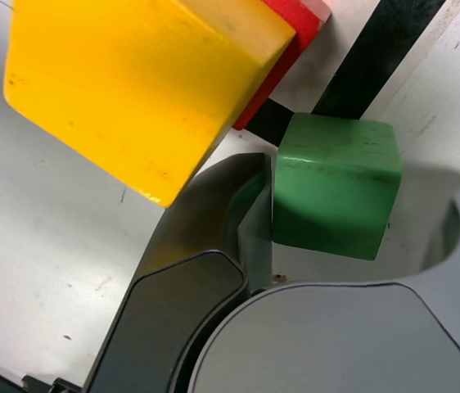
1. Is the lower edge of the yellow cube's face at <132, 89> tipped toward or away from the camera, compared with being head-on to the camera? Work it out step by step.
Normal (right, down, forward): [-0.29, 0.53, -0.79]
Result: Away
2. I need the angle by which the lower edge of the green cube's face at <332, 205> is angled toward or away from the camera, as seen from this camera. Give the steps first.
Normal (right, down, forward): [-0.31, 0.49, -0.81]
Result: Away by 31°
